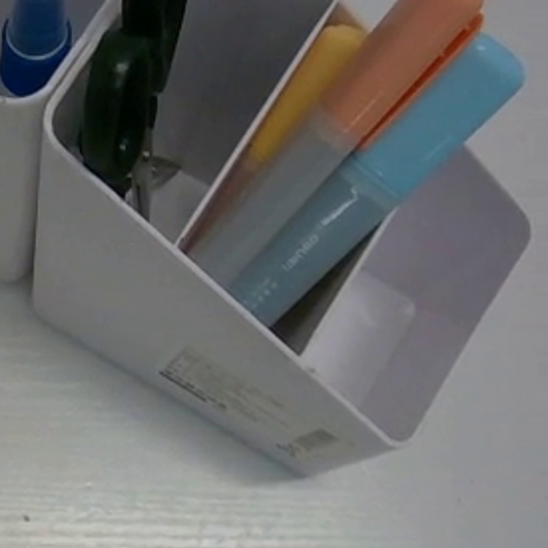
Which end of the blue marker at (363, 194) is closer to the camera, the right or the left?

the right end

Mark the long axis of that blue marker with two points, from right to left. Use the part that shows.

(512, 53) and (247, 307)

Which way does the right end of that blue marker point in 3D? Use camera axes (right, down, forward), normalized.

[0.67, -0.69, -0.27]

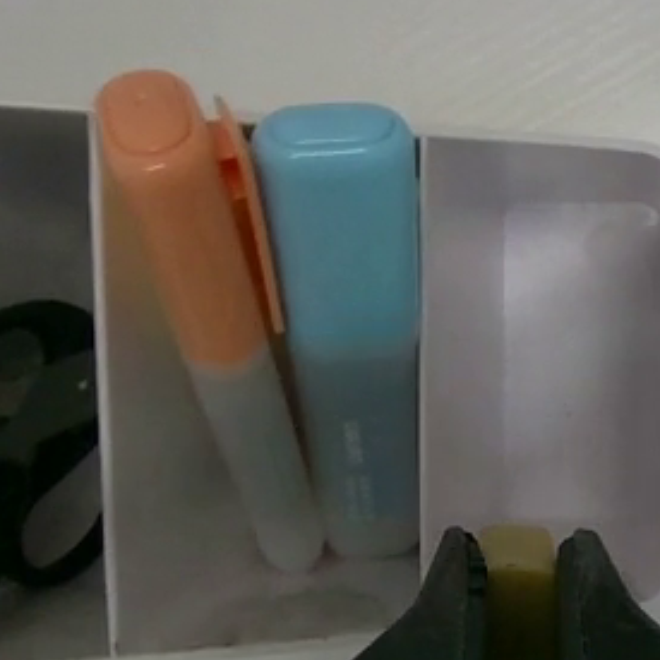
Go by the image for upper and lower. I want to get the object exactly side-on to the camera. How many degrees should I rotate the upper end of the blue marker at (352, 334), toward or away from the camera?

turn it 50° away from the camera

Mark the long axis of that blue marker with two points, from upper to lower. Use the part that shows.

(332, 104) and (371, 556)

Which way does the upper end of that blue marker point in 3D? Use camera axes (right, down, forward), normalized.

[-0.07, -0.69, -0.72]

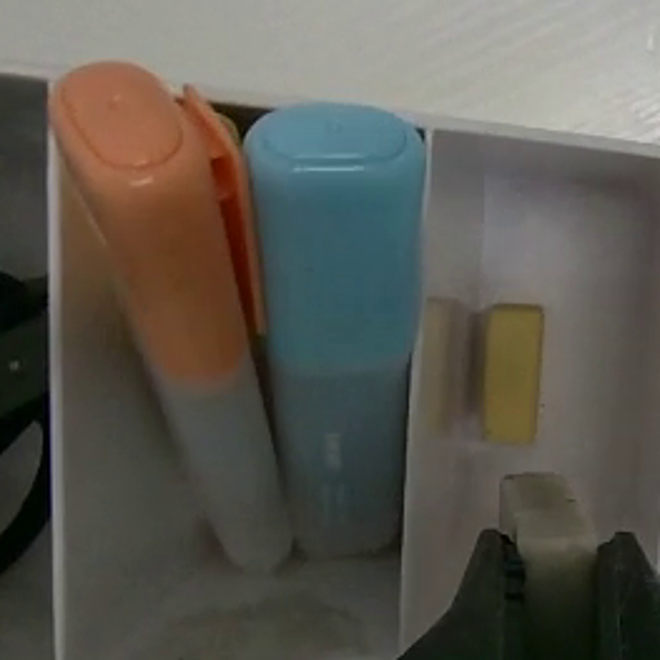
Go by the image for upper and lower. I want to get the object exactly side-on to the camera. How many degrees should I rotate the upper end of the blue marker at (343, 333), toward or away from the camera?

turn it 55° away from the camera

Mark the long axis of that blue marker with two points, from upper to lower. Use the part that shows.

(339, 104) and (348, 555)

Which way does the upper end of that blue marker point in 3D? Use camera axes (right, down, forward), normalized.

[-0.02, -0.62, -0.78]

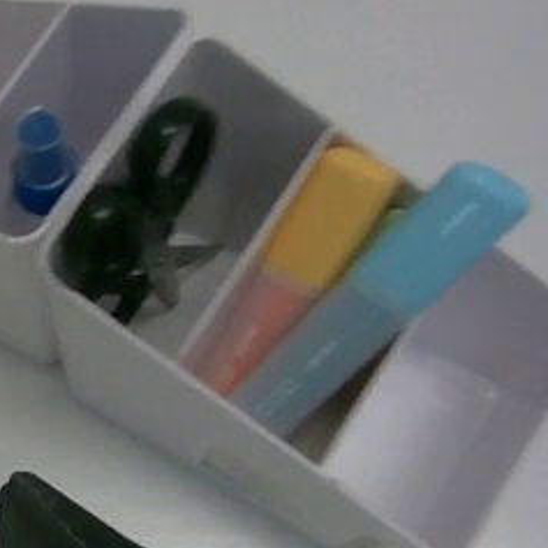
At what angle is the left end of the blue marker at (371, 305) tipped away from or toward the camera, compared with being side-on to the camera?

19° away from the camera

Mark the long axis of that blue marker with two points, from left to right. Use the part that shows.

(253, 418) and (506, 176)

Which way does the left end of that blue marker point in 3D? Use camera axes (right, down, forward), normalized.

[-0.60, 0.72, 0.35]

